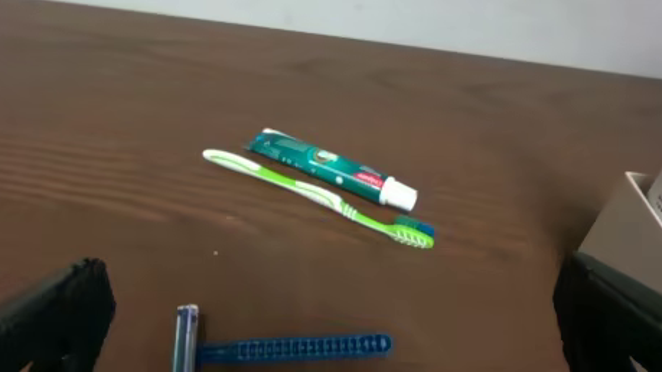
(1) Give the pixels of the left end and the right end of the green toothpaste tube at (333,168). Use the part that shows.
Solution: (253,135) and (415,202)
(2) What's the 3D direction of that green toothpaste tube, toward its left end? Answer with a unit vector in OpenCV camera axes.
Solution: x=-0.86, y=-0.37, z=0.36
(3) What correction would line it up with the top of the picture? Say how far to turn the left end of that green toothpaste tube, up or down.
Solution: turn it down by 23 degrees
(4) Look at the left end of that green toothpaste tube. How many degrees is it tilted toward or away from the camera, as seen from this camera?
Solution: away from the camera by 22 degrees
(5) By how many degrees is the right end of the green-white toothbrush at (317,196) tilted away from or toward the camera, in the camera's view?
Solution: toward the camera by 16 degrees
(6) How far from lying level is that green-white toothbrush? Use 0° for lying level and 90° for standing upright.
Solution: 0 degrees
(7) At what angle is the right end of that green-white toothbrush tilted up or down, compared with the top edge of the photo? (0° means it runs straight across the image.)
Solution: down by 23 degrees
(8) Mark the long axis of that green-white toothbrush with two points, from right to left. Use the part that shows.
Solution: (432,245) and (205,148)
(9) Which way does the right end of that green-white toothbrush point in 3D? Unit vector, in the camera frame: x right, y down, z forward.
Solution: x=0.90, y=0.37, z=-0.24
